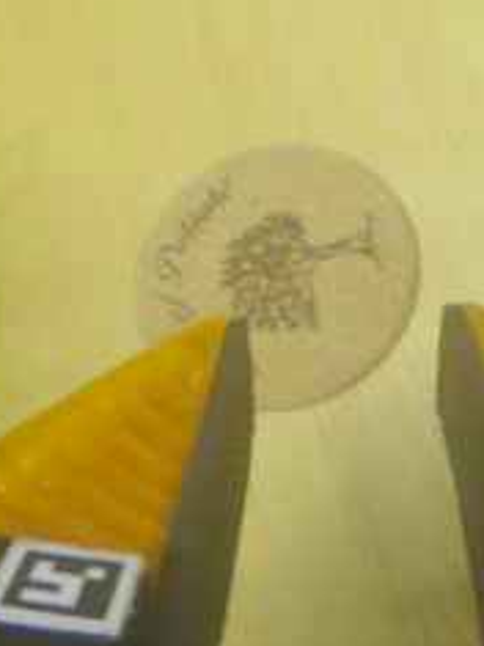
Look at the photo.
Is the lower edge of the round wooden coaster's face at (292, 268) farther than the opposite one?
no
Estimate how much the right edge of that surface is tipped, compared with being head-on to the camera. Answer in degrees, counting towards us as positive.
26
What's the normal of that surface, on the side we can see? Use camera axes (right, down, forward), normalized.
(-0.47, -0.18, -0.86)
